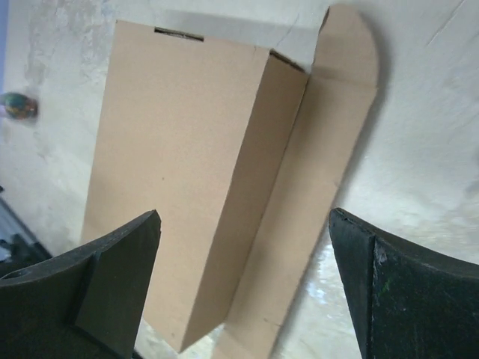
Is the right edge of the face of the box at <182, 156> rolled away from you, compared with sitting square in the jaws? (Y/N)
N

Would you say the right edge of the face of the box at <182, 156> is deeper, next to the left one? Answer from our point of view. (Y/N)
N

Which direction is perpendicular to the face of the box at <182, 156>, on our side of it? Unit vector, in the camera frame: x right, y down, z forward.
(-0.57, 0.05, -0.82)

